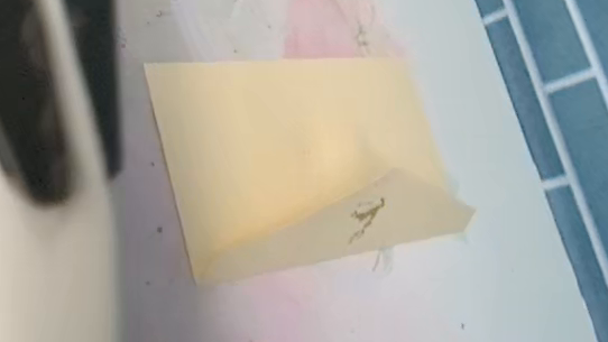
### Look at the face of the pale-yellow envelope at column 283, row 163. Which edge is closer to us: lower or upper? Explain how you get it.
Normal (right, down, forward): (0.71, -0.27, -0.65)
Result: Lower.

